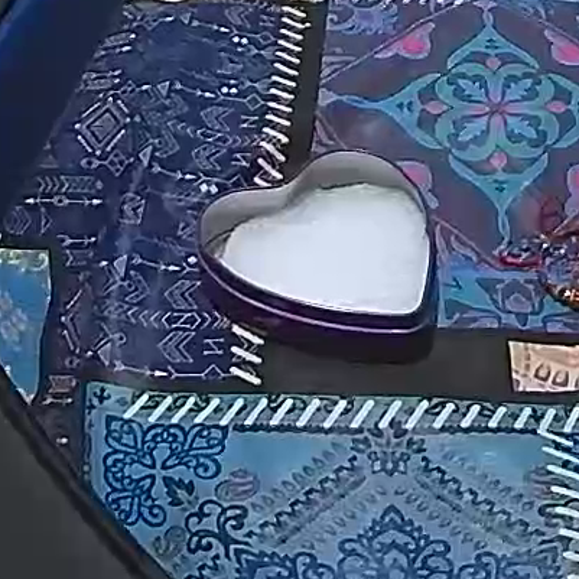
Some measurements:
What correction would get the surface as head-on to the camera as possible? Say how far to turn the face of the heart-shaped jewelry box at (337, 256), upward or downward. Turn it down by 44°.
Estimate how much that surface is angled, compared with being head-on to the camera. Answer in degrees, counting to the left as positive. 8
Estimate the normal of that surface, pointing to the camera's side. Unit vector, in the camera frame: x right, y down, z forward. [-0.13, -0.67, -0.73]
